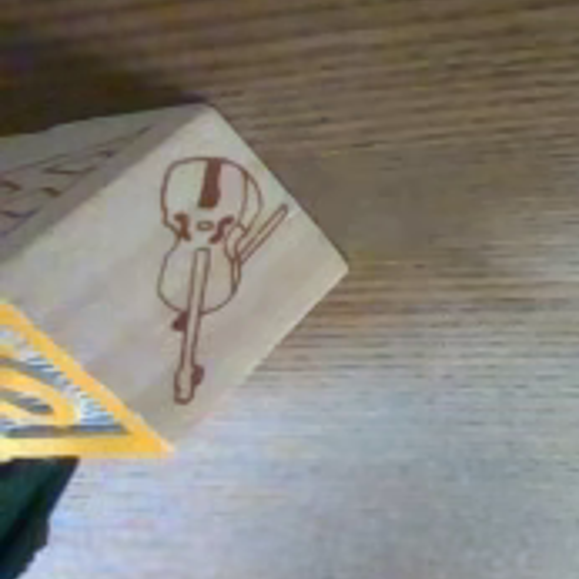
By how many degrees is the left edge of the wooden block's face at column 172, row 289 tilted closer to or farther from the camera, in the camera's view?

34 deg closer to the camera.

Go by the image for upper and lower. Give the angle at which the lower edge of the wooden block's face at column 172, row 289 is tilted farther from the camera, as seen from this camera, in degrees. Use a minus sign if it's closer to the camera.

1

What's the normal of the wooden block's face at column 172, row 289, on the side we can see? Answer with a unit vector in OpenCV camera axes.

[0.61, 0.01, -0.79]

